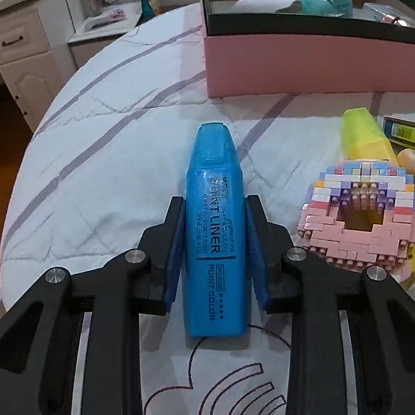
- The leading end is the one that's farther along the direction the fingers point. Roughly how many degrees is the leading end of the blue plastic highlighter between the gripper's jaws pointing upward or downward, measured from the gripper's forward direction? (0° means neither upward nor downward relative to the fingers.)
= 36° upward.
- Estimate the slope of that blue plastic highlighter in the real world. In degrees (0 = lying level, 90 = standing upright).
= 6°.
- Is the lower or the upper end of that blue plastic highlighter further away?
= The upper end.
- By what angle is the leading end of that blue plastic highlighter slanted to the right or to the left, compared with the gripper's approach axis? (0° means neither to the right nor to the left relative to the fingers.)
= 1° to the left.
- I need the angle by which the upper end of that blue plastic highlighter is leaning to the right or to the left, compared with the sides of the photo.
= 1° to the left.
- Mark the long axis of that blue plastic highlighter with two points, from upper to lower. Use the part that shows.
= [213, 122] and [218, 337]
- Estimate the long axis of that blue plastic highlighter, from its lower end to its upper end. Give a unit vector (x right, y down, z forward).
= [-0.01, -0.92, 0.40]
